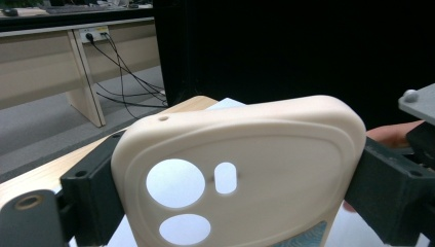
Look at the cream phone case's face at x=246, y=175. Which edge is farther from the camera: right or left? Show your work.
Normal (right, down, forward): [0.10, 0.41, -0.91]
Result: The right edge
